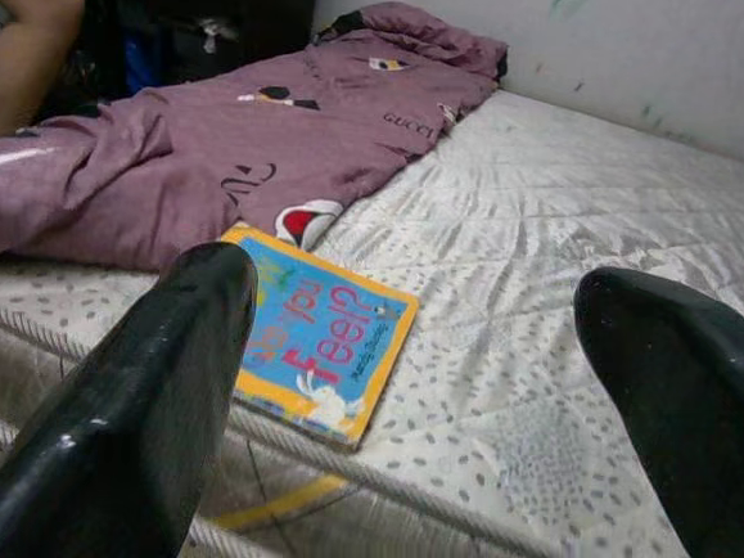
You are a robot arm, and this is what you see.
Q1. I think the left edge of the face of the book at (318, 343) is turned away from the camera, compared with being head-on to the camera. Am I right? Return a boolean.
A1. false

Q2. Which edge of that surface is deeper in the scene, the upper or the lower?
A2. upper

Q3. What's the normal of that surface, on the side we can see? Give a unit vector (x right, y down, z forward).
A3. [0.22, -0.77, -0.60]

